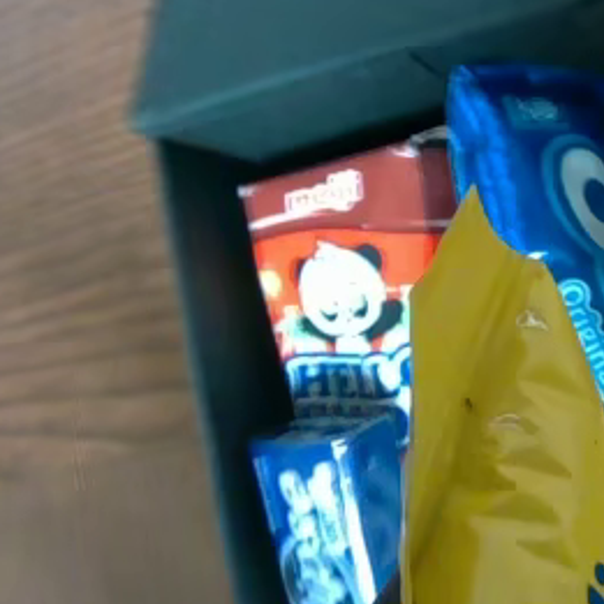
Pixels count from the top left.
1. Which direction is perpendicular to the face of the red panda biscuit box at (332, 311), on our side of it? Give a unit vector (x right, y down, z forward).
(-0.72, 0.16, -0.67)
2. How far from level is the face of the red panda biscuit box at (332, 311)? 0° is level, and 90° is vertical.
17 degrees
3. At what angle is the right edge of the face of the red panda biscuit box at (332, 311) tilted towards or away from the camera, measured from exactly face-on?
Towards the camera by 45 degrees
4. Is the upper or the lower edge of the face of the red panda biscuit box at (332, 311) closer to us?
The upper edge
